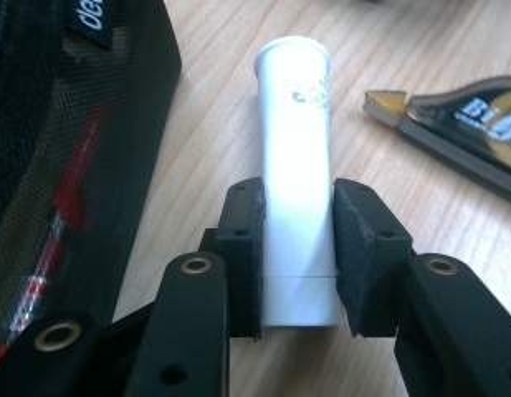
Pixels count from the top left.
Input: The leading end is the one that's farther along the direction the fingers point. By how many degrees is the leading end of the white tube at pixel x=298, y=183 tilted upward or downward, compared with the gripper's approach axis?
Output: up by 59°
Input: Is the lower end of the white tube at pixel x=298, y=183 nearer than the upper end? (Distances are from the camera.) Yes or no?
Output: yes
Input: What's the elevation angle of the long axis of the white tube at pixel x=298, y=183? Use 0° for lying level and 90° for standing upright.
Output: 10°
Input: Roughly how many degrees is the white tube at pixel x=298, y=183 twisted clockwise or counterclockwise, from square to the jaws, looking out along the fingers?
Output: 0°
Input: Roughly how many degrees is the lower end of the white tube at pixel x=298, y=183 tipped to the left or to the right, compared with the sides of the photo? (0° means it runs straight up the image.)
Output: right by 2°
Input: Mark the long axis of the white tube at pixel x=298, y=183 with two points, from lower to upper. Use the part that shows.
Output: x=302, y=325 and x=294, y=37
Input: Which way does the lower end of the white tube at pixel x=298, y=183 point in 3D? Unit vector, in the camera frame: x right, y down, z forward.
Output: [0.00, 0.97, -0.24]
